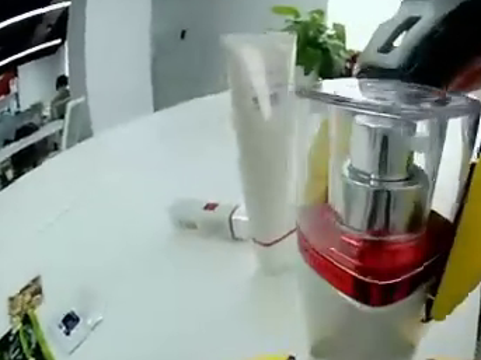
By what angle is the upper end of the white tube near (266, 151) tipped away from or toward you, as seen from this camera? Toward me by 19 deg
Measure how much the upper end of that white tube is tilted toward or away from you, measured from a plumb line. Away from me by 2 deg
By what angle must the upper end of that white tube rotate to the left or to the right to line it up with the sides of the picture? Turn it to the right by 4 deg
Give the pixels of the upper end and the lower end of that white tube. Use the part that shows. (264, 32) and (279, 271)
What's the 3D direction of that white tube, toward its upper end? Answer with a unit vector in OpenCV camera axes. [-0.13, -0.92, -0.36]
